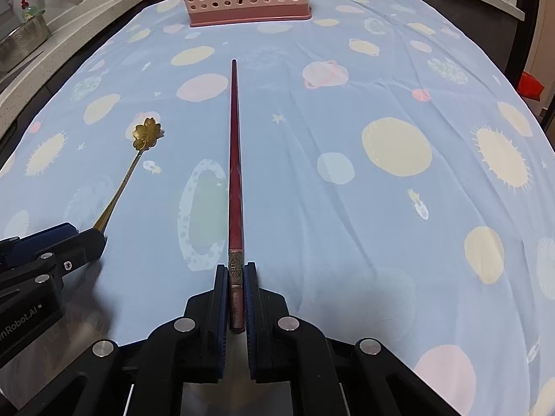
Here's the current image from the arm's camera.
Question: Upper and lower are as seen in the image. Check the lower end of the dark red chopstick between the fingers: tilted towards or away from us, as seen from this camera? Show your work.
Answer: Ends: lower (x=237, y=332); upper (x=234, y=59)
Axis, upper to lower (right, down, forward): x=0.10, y=0.84, z=-0.54
Result: Towards us.

